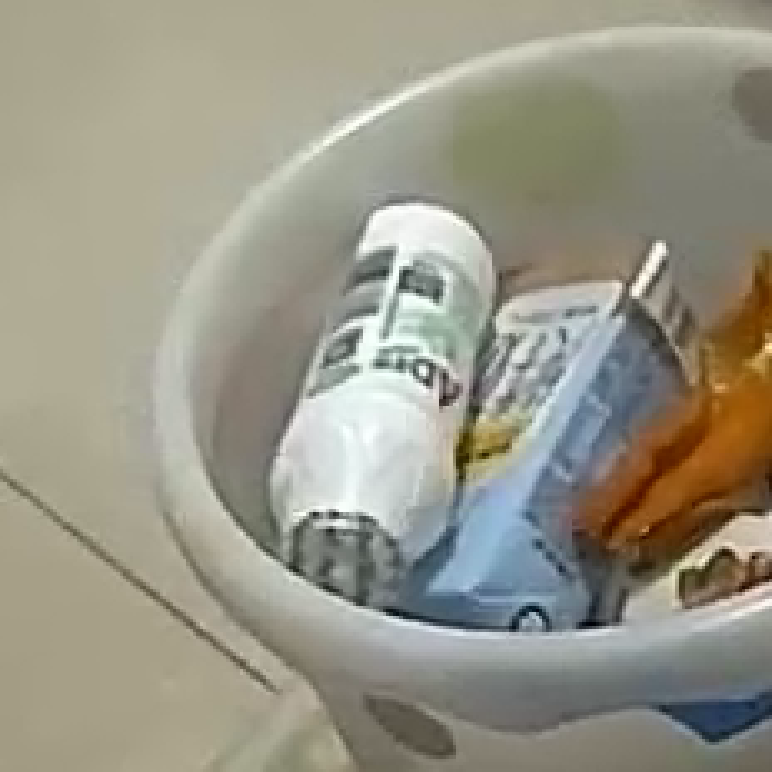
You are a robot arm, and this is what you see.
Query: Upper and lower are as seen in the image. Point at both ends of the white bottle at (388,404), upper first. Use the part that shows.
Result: (449,213) and (329,595)
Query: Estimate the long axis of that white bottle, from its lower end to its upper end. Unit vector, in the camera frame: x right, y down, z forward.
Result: (0.20, -0.62, 0.76)
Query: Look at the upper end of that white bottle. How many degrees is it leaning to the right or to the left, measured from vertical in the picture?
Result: Right by 17 degrees.
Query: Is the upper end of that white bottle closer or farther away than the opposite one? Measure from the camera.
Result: Farther away.
